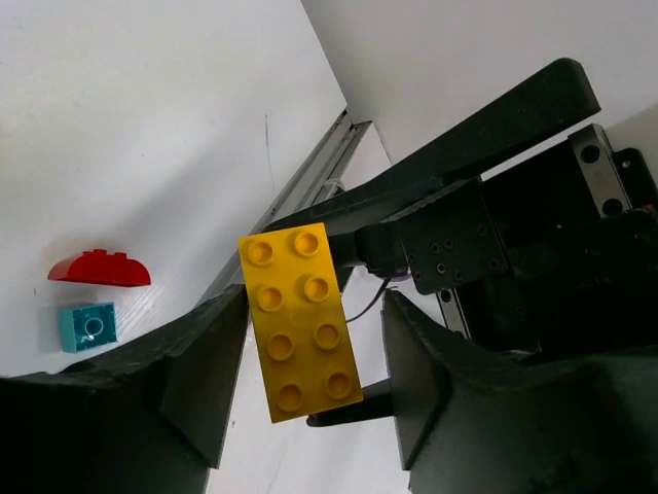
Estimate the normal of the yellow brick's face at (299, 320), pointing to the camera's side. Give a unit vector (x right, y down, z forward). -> (0.08, -0.26, -0.96)
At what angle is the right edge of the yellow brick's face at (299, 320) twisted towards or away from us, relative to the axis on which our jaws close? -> 5 degrees away from us
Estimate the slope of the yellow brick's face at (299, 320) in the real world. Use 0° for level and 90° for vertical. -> 51 degrees
